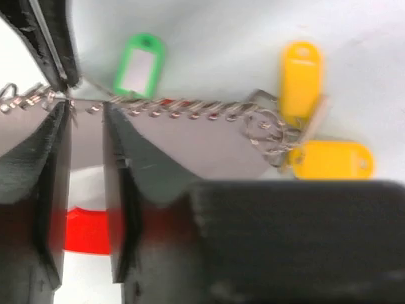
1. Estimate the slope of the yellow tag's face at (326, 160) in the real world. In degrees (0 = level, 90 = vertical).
3°
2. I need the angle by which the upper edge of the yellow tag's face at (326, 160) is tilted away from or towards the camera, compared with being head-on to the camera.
0°
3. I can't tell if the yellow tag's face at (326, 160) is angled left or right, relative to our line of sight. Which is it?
right
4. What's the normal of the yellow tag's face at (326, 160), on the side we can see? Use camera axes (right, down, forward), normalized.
(0.13, 0.00, -0.99)
